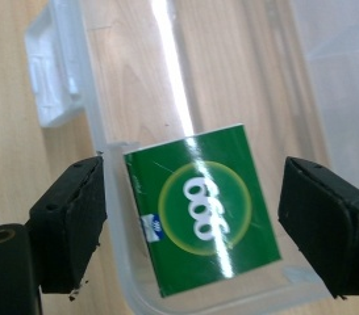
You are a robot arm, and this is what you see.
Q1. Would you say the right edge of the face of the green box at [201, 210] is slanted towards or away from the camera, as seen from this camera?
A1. away

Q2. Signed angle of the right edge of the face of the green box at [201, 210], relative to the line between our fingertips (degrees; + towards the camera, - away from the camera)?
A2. -6

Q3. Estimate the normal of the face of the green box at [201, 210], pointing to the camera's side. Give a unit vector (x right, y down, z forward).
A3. (0.15, -0.09, -0.99)

